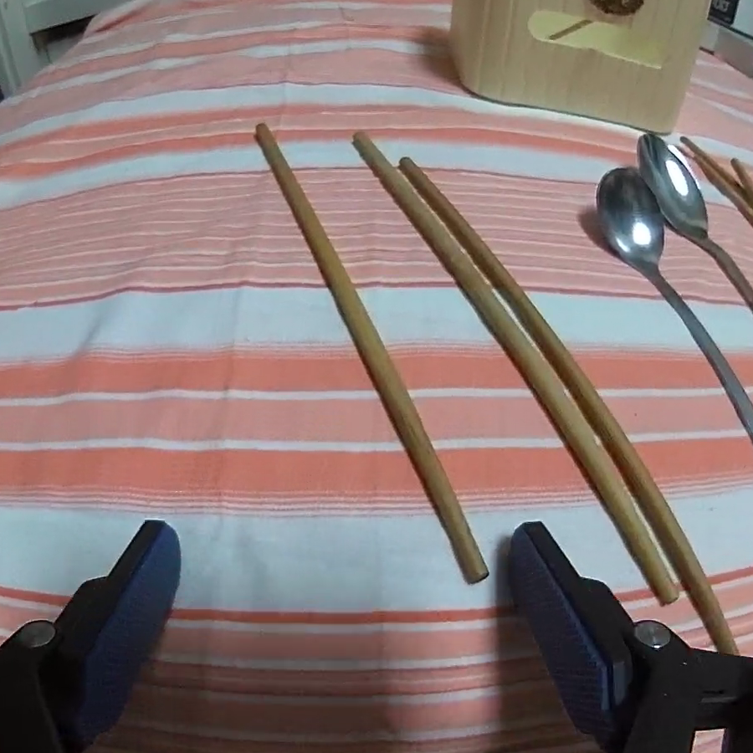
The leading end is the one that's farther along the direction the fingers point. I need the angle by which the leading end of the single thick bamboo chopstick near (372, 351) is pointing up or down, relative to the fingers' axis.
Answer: up by 38°
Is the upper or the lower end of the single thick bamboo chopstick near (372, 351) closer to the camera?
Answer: lower
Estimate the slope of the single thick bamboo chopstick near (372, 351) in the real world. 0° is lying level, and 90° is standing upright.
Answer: 1°
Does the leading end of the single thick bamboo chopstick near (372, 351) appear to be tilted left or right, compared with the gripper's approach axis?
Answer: left
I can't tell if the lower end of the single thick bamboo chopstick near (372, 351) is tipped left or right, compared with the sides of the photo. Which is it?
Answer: right
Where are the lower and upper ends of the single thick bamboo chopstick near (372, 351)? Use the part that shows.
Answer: (480, 581) and (257, 125)
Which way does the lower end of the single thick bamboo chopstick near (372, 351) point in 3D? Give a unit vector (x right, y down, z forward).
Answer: x=0.35, y=0.75, z=-0.57
